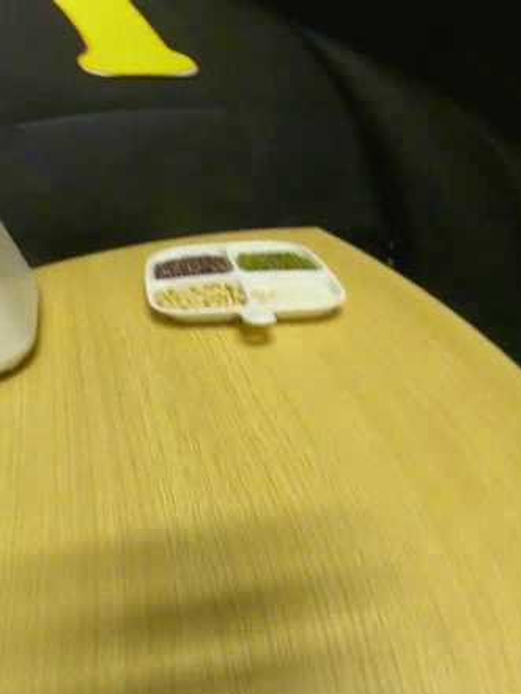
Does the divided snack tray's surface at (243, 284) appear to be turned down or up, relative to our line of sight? Up.
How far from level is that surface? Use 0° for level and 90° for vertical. 2 deg.
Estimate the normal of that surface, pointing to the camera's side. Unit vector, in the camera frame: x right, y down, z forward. (-0.06, -0.83, -0.56)
